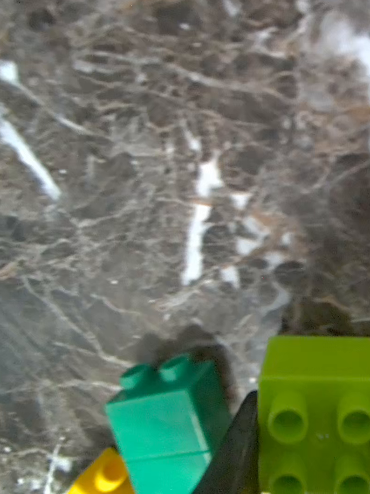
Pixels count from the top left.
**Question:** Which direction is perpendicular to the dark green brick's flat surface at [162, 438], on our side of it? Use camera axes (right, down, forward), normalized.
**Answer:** [-0.53, 0.21, -0.82]

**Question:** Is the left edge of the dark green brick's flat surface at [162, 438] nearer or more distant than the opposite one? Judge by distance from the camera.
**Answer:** more distant

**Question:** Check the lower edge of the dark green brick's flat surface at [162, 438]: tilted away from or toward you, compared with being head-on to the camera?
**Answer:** away

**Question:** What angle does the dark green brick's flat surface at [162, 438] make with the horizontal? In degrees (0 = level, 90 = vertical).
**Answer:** 1 deg

